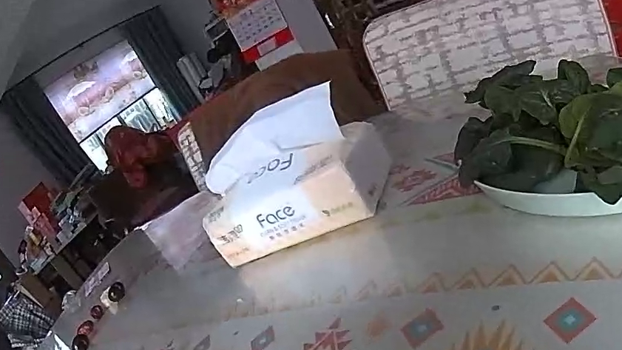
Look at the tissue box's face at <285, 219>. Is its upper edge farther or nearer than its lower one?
Nearer
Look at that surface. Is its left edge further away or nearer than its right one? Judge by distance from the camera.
Further away
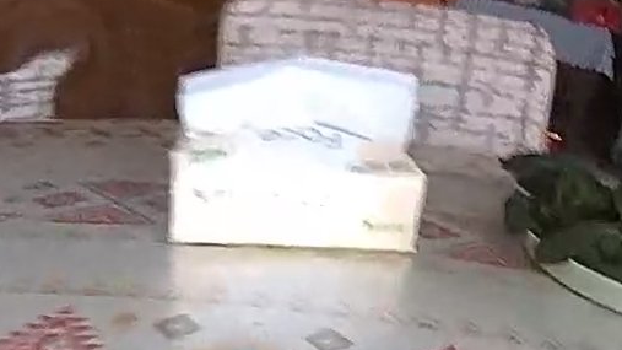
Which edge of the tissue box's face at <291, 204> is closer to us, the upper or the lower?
Upper
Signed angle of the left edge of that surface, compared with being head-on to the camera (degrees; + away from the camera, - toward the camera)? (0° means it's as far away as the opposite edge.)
-5
